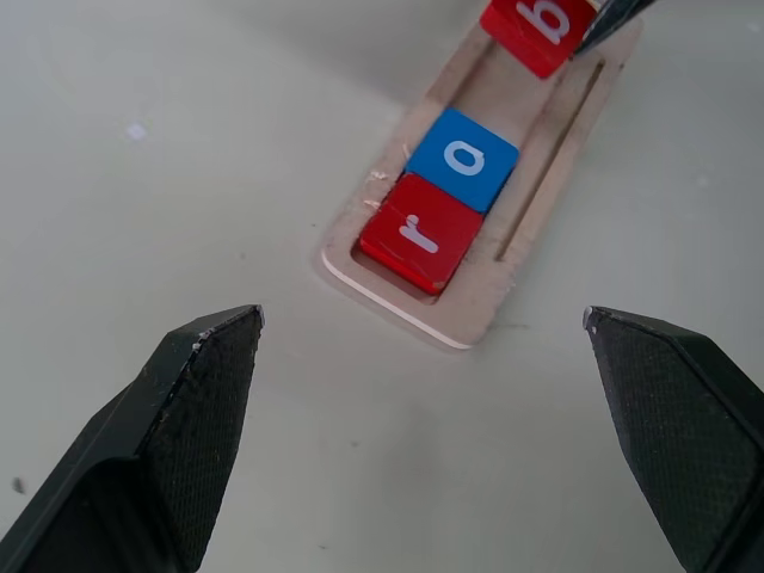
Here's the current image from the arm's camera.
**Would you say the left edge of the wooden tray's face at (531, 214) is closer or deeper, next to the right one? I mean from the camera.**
closer

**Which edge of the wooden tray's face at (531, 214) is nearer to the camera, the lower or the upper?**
lower

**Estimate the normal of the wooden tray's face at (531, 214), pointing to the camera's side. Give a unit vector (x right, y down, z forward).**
[0.12, -0.28, -0.95]

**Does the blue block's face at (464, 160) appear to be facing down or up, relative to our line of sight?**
up

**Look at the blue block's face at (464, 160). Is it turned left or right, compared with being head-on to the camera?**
right

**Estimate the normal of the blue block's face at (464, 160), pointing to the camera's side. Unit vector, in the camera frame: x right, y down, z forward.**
[0.11, -0.30, -0.95]

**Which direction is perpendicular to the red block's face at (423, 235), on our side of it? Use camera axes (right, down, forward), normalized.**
[0.13, -0.26, -0.96]

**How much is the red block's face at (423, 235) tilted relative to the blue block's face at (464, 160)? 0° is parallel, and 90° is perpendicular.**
3°

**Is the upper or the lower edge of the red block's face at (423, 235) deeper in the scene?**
upper

